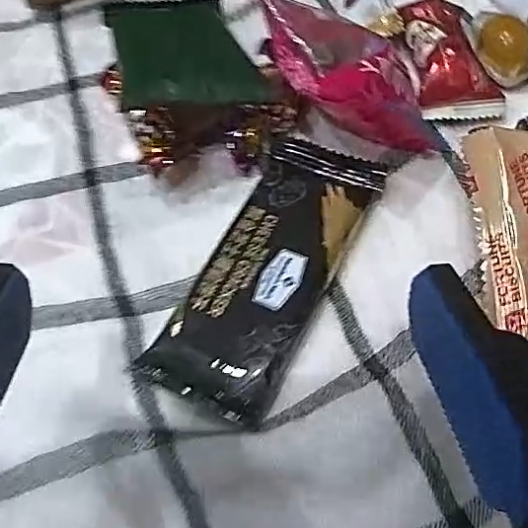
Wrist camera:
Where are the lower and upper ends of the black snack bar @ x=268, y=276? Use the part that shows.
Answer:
x=192, y=405 and x=340, y=144
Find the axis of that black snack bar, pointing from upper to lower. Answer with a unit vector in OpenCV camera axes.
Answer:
(-0.46, 0.81, -0.36)
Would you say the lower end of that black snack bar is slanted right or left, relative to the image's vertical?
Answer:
Left.
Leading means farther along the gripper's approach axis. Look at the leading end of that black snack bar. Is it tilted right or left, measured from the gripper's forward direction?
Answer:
Right.
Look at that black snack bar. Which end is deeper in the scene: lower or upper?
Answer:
Upper.
